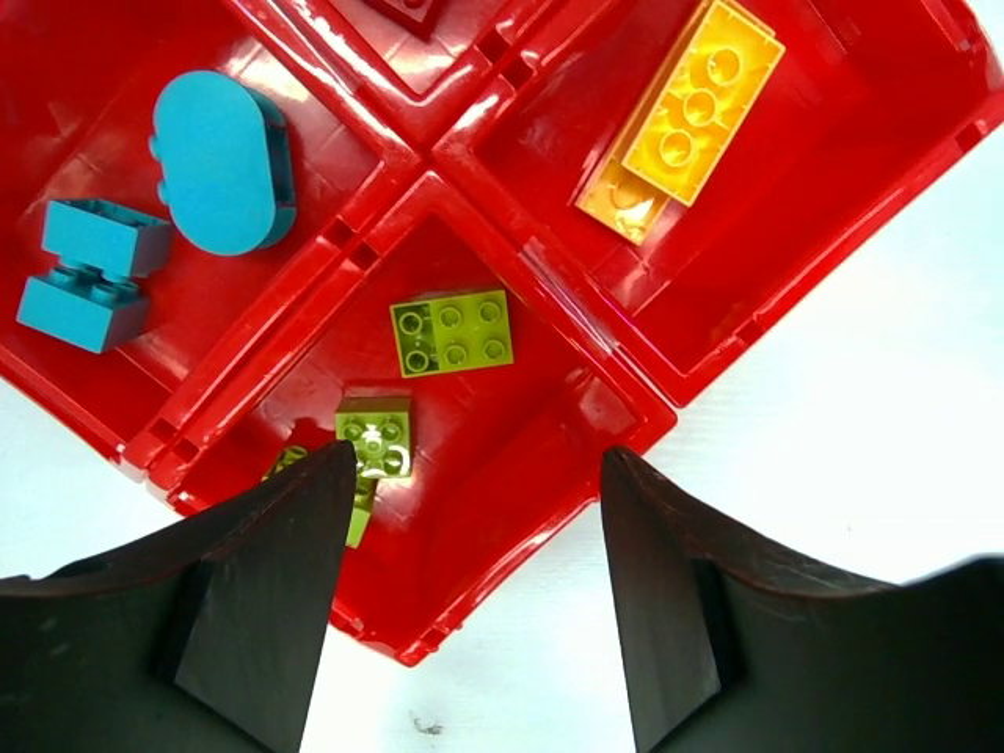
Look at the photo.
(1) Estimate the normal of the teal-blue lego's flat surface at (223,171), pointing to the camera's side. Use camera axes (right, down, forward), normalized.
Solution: x=0.04, y=0.29, z=-0.96
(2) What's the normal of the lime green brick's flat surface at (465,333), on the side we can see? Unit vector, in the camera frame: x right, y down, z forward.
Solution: x=0.05, y=0.26, z=-0.96
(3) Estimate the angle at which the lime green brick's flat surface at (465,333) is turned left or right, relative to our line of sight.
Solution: 0 deg
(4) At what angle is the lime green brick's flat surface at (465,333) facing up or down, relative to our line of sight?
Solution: Down by 11 deg
